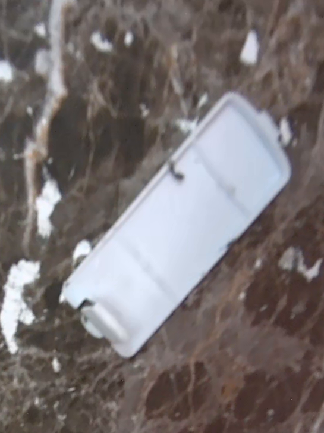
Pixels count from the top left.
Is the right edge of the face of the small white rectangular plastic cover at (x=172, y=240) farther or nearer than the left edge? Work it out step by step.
Normal (right, down, forward): [0.39, -0.12, -0.91]
Result: farther
